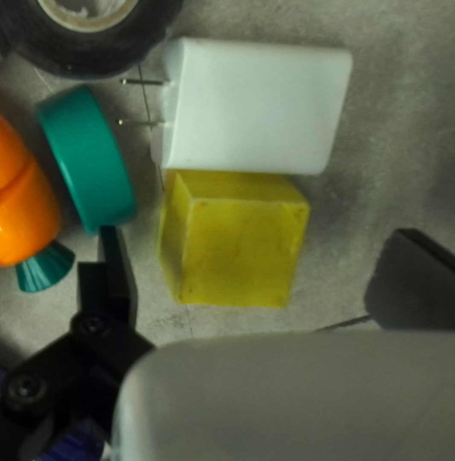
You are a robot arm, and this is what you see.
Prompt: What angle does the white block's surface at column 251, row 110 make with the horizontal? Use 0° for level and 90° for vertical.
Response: 4°

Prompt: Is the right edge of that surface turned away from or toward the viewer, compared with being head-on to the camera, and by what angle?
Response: away from the viewer by 24°

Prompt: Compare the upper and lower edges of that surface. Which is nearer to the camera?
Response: the upper edge

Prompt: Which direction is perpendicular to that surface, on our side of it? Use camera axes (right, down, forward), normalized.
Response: x=0.37, y=0.36, z=-0.86

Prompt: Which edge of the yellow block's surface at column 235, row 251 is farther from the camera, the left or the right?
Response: the right edge

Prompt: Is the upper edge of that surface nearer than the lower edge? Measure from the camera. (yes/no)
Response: yes

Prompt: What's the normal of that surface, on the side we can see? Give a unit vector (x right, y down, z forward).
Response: x=0.37, y=0.31, z=-0.88

